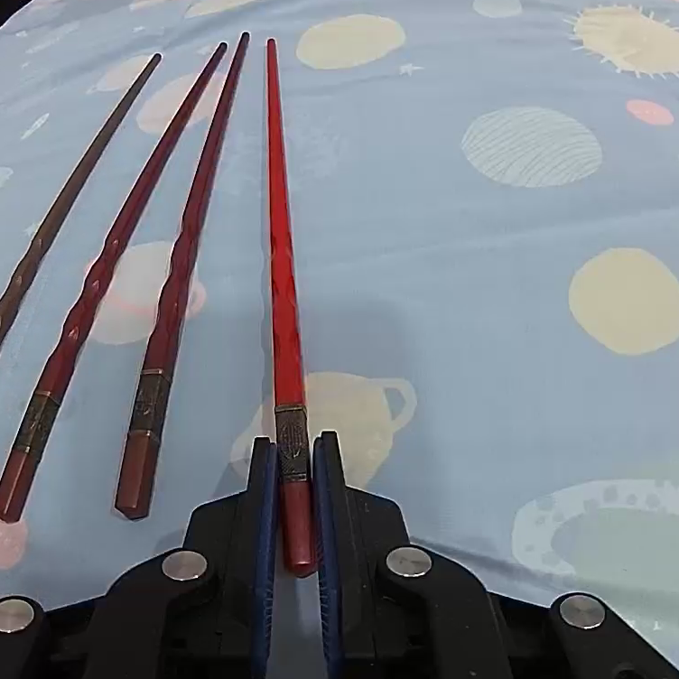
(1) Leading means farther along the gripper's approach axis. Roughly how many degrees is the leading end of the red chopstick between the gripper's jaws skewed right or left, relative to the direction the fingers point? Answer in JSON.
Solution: {"direction": "left", "degrees": 4}
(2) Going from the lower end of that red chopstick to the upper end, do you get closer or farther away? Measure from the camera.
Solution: farther away
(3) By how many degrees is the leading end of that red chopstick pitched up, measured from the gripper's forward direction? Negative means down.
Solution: 37
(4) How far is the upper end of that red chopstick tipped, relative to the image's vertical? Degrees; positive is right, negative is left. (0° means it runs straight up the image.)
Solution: -3
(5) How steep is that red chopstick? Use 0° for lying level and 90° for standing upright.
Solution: 2 deg
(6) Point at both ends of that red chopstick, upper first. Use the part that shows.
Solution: 271,39 and 300,575
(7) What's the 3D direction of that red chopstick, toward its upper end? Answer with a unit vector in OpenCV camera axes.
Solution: (-0.10, -0.80, 0.59)
